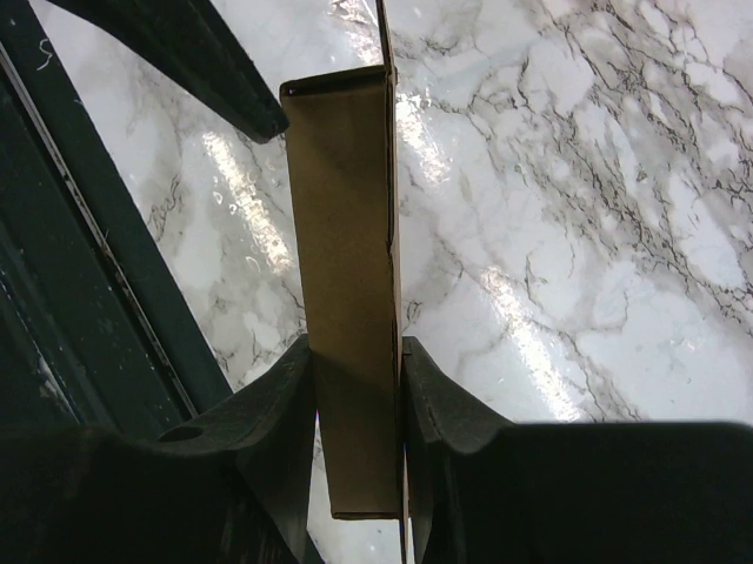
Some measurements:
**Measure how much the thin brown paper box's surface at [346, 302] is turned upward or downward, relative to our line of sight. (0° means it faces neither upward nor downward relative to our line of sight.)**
Down by 24 deg.

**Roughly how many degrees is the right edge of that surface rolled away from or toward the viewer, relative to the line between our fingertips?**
Toward by 6 deg.

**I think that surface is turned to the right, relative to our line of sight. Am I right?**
No.

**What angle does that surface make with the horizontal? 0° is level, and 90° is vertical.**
17 deg.

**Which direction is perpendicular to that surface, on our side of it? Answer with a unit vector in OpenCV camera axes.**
[-0.11, 0.35, -0.93]

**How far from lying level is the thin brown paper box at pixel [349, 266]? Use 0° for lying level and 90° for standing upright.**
17 deg.

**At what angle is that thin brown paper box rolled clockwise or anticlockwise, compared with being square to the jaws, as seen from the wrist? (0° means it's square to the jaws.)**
Anticlockwise by 2 deg.

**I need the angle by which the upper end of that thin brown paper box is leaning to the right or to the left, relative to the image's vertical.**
Left by 4 deg.

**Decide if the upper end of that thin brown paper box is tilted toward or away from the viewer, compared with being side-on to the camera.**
Toward.

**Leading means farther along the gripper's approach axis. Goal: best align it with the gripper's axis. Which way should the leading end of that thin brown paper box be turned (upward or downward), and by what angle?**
Turn it down by 61 deg.

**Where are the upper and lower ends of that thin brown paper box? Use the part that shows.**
[333, 1] and [365, 520]

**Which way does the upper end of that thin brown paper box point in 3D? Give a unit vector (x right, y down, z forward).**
[-0.04, -0.93, -0.35]

